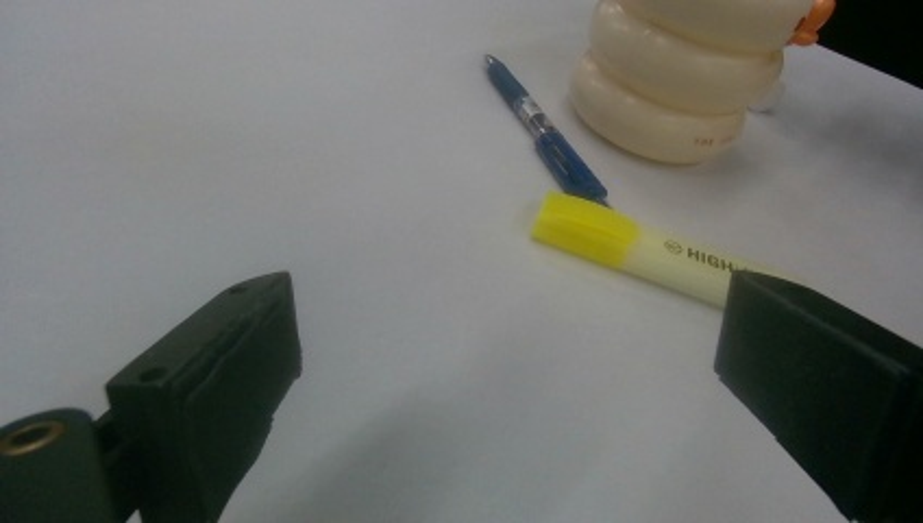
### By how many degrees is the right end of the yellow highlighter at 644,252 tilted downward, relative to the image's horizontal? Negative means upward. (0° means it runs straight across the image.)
21

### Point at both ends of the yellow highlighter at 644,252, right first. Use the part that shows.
766,299 and 539,211

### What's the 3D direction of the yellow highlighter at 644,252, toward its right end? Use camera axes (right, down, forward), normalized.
(0.93, 0.37, -0.09)

